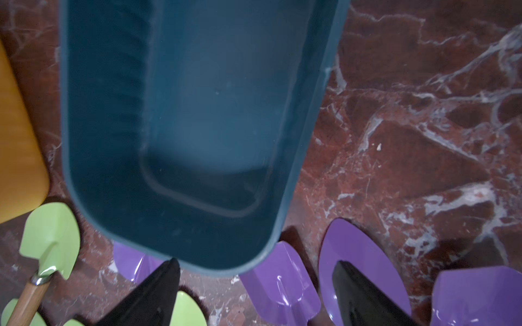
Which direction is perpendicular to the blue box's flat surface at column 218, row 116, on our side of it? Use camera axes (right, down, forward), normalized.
(-0.12, 0.20, -0.97)
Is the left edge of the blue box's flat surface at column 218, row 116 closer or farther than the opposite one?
Farther
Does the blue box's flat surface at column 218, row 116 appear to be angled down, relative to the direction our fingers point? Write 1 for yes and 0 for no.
0
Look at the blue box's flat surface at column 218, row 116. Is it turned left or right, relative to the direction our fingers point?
Left
